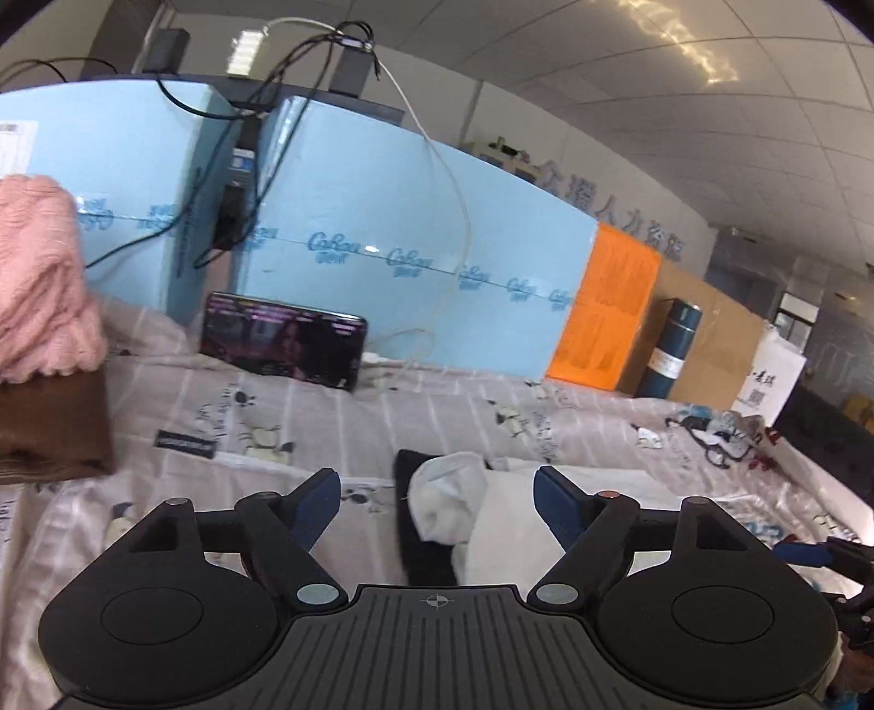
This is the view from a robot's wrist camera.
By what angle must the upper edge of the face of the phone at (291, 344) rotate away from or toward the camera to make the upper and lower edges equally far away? Turn it away from the camera by 3 deg
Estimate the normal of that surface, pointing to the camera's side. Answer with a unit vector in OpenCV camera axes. [0.32, 0.09, -0.94]
